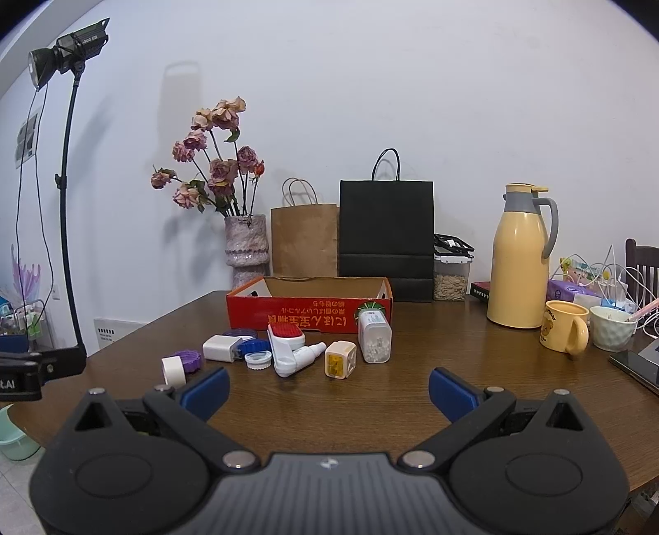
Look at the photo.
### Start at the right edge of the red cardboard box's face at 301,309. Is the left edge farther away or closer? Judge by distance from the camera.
Farther away

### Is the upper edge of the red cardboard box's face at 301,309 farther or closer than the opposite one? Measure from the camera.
Closer

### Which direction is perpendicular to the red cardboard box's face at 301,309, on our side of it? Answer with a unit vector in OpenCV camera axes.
x=-0.12, y=0.20, z=-0.97

